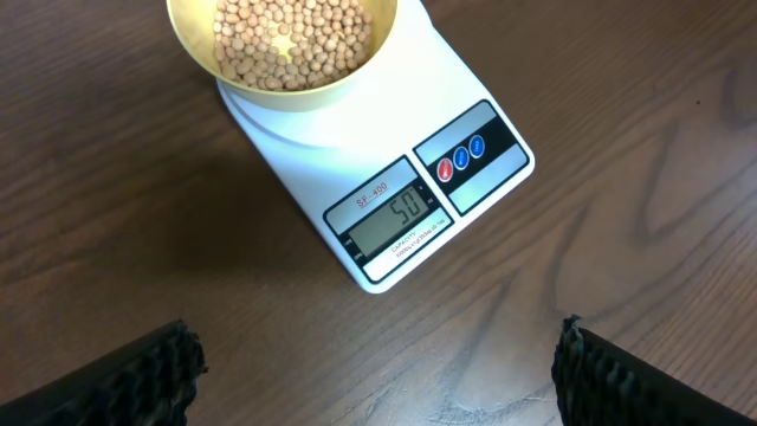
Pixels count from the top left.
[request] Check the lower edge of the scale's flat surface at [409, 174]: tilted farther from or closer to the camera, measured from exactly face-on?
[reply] closer to the camera
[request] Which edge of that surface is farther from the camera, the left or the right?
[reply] the right edge
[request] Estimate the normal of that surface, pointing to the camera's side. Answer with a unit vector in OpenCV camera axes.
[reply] (0.22, -0.09, -0.97)
